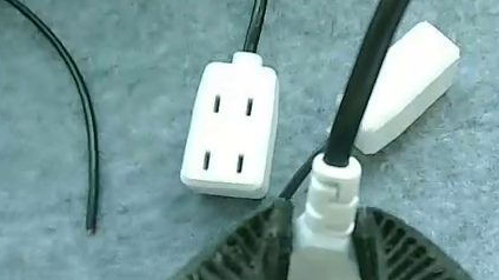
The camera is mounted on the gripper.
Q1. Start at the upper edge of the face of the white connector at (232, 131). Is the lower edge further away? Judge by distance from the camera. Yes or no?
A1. no

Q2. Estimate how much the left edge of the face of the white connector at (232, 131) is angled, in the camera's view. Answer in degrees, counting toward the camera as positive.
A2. -12

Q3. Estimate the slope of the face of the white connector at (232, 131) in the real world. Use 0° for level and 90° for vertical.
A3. 2°

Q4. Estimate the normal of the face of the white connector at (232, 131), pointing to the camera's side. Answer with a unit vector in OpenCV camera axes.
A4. (-0.18, -0.33, -0.93)

